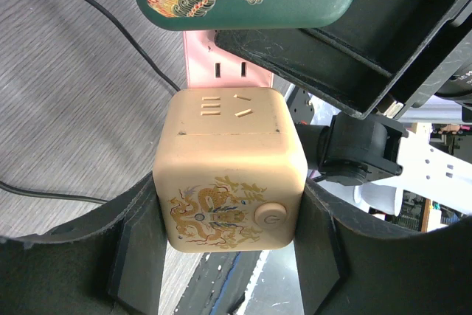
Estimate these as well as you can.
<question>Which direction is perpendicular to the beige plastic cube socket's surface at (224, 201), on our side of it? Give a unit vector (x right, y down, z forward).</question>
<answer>(0.04, 0.58, -0.81)</answer>
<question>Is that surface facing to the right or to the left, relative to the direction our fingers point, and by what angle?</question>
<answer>To the right by 2°</answer>
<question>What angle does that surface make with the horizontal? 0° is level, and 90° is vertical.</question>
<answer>53°</answer>
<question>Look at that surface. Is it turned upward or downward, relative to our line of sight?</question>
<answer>Downward</answer>
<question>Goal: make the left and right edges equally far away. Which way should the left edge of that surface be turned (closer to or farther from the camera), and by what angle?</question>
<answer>Turn it farther from the camera by 1°</answer>
